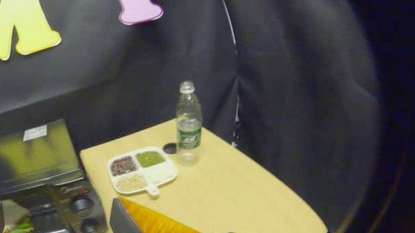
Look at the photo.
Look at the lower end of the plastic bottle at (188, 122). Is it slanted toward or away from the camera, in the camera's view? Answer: Away.
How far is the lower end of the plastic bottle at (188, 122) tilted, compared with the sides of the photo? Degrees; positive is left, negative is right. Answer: 0
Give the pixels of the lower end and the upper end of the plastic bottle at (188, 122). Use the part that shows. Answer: (187, 164) and (186, 81)
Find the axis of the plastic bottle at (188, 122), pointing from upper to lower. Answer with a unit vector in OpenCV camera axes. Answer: (-0.01, 0.95, 0.31)
